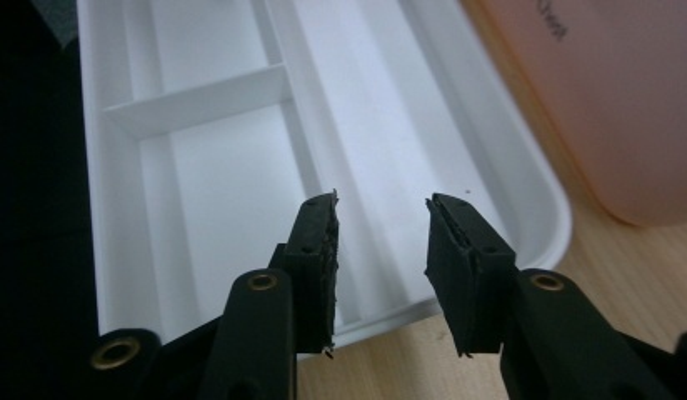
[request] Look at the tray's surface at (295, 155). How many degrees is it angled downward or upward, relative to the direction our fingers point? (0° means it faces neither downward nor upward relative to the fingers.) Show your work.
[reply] Normal (right, down, forward): x=-0.04, y=-0.33, z=-0.94
Fingers: x=0.02, y=-0.30, z=0.96
Result: 36 degrees up
